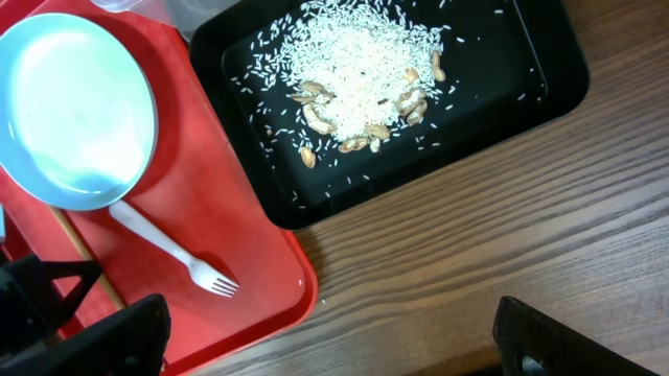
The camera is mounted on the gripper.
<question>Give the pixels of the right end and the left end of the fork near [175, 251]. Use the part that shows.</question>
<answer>[232, 295] and [113, 203]</answer>
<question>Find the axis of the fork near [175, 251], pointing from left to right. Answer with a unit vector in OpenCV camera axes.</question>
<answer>(0.79, 0.61, 0.01)</answer>
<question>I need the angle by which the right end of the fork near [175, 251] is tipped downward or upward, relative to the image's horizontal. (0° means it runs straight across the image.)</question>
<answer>Down by 38 degrees.</answer>
